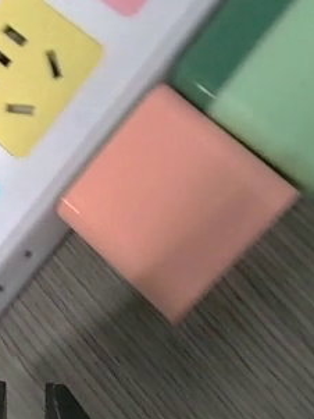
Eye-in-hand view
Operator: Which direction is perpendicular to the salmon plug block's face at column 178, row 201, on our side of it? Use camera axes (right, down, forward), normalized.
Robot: [-0.15, -0.16, -0.98]
